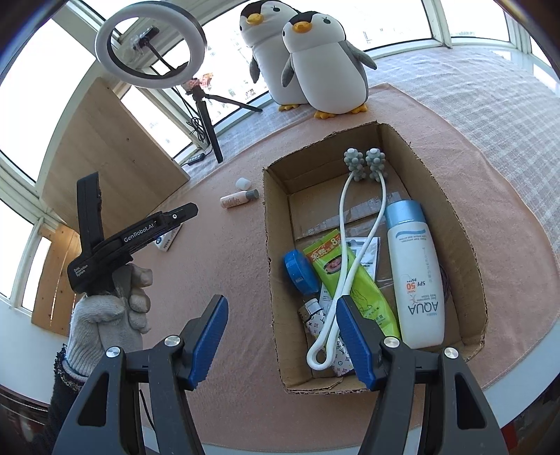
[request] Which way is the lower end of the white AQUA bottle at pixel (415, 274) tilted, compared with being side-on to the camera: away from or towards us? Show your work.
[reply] Ends: lower (421, 348); upper (399, 201)
Axis, upper to lower (right, down, forward): x=-0.07, y=0.85, z=-0.53
Result: towards
